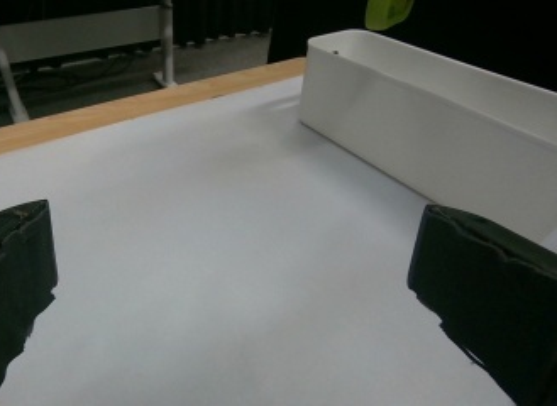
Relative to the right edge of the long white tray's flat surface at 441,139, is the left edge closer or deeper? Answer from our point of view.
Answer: Deeper.
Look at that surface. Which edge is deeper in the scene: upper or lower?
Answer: Lower.
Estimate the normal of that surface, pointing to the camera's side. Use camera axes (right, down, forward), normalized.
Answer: (-0.73, 0.39, -0.56)
